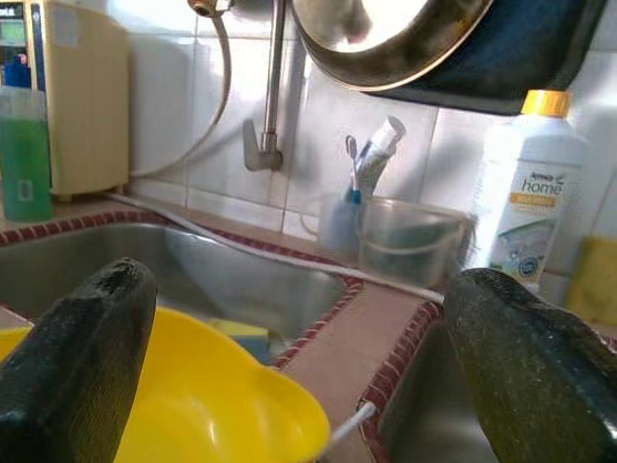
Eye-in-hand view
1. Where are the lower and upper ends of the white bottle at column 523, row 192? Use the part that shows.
column 505, row 285 and column 542, row 91
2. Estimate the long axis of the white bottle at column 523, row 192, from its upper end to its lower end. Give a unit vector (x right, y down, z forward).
(-0.08, 0.98, 0.17)
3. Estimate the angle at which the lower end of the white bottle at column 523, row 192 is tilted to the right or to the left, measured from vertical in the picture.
11 deg left
